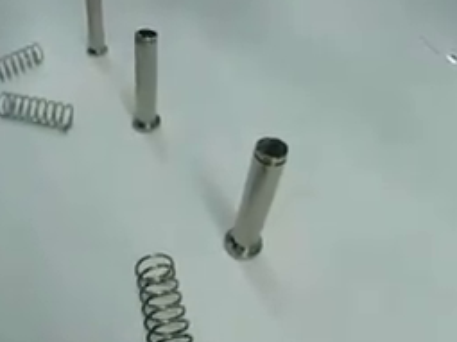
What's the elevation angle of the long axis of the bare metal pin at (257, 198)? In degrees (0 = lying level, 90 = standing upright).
89°

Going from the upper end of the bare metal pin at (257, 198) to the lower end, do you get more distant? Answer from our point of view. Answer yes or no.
Yes

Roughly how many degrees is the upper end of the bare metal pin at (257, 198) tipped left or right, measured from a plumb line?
1° right

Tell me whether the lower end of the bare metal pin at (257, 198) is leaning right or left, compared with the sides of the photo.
Left

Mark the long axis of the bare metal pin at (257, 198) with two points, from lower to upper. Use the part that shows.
(237, 258) and (274, 138)

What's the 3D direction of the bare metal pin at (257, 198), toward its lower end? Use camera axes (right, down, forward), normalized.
(-0.14, 0.70, 0.70)

